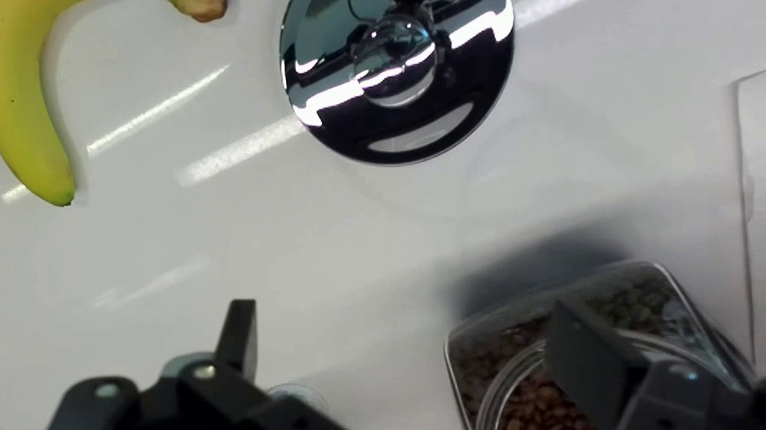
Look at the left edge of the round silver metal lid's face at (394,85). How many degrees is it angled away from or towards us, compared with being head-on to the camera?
0°
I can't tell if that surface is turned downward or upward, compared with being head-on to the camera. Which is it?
downward
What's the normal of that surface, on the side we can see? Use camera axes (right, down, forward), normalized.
(-0.01, 0.44, -0.90)
